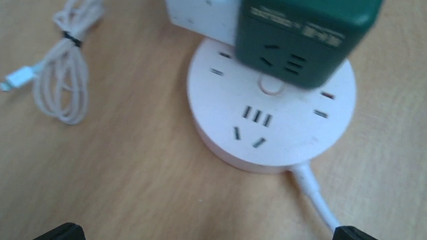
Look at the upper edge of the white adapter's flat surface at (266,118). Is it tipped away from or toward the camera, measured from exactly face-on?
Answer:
away
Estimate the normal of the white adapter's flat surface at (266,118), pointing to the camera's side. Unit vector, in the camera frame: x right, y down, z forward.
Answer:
[0.00, -0.31, -0.95]
